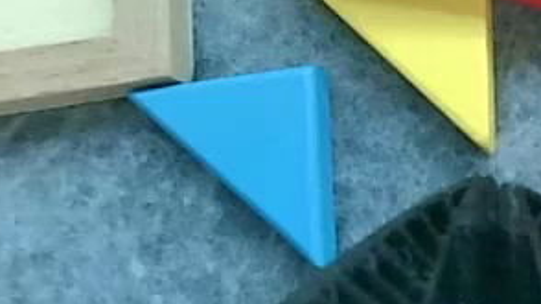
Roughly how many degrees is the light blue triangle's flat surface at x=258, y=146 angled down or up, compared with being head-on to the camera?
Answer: 8 deg up
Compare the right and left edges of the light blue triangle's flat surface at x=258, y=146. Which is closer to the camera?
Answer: Right
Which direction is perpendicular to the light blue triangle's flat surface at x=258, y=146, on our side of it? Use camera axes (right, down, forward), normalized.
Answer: (-0.35, -0.12, -0.93)
